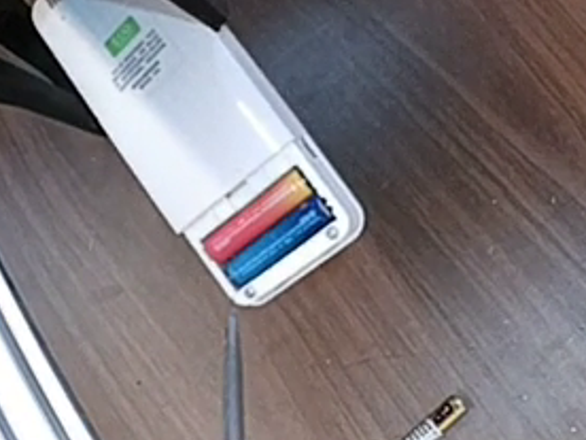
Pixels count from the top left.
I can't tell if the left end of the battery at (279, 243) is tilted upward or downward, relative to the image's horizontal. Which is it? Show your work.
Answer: Ends: left (230, 280); right (327, 206)
Result: downward
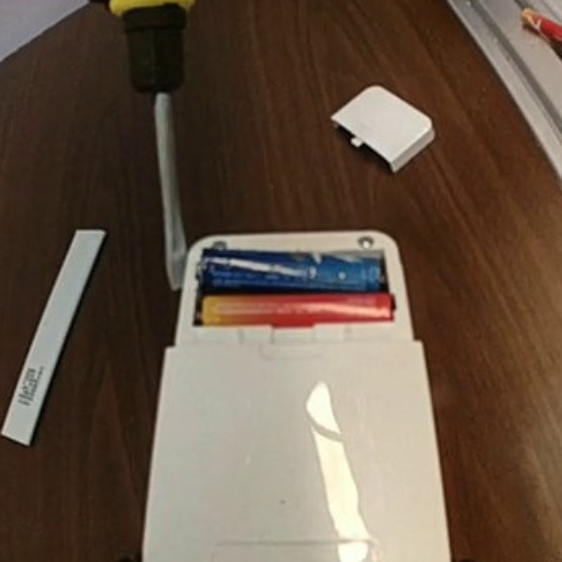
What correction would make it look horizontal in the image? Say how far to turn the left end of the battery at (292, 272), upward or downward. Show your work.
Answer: Ends: left (199, 270); right (385, 275)
Result: turn it 2 degrees downward
